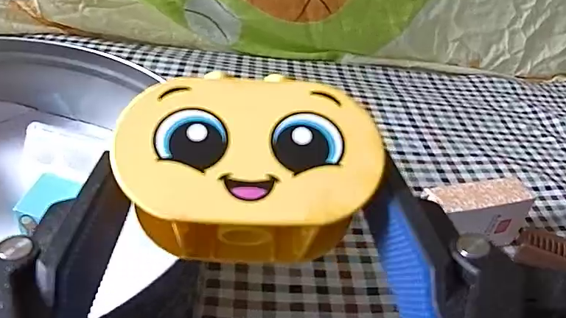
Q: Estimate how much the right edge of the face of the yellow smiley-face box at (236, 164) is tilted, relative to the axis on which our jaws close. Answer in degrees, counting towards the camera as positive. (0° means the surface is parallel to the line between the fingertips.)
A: -1
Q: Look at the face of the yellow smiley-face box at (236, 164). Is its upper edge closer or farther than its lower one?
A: Farther
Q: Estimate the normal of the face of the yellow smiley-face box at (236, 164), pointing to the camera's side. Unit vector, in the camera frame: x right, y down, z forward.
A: (0.11, -0.45, -0.88)
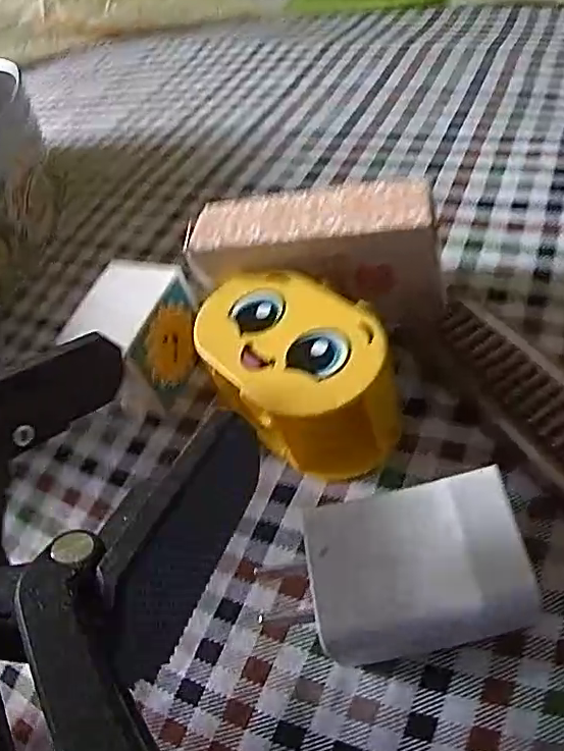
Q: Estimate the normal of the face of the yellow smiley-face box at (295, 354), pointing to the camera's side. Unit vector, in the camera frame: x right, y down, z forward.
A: (-0.28, -0.61, -0.74)
